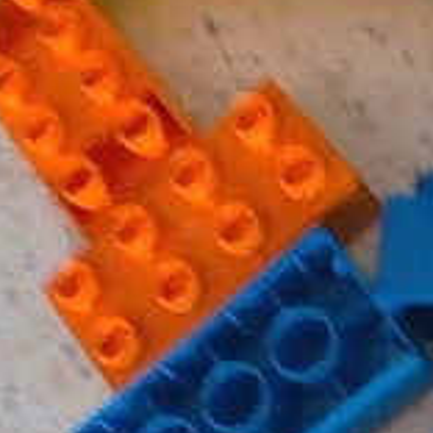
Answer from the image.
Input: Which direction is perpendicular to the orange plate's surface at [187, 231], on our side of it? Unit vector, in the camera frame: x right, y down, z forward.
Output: [-0.44, -0.35, -0.82]
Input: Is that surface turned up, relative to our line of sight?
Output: yes
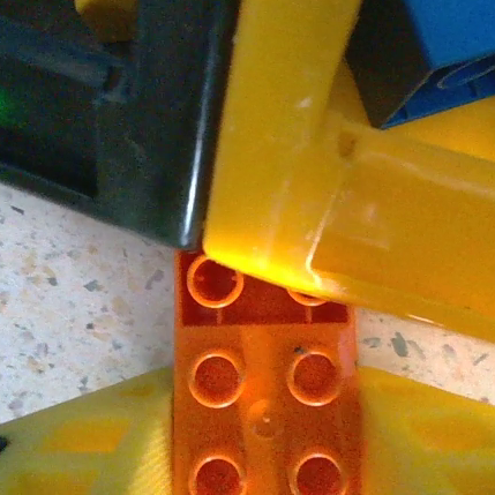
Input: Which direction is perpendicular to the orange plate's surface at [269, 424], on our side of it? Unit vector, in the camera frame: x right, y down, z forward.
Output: [-0.01, -0.09, -1.00]
